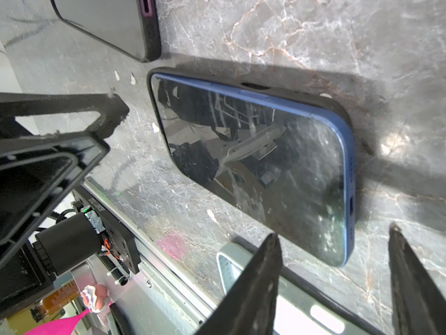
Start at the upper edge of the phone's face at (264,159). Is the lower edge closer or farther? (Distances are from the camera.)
Farther.
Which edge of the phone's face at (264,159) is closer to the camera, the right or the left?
The right edge.
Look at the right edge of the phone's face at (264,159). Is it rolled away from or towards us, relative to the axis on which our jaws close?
Towards.
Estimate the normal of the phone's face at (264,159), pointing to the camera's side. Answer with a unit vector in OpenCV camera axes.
x=-0.78, y=0.46, z=-0.43
